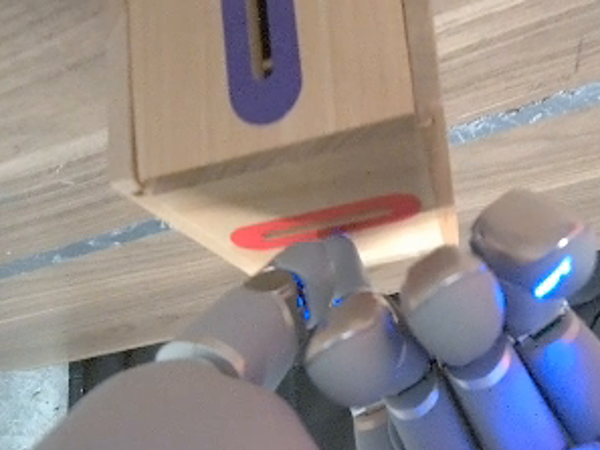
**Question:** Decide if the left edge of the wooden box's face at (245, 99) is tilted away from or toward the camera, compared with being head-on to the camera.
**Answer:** away

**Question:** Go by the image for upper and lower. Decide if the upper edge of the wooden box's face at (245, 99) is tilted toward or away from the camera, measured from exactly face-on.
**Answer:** away

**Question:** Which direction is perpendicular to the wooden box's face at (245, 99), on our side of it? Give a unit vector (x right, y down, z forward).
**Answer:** x=-0.38, y=-0.27, z=-0.89

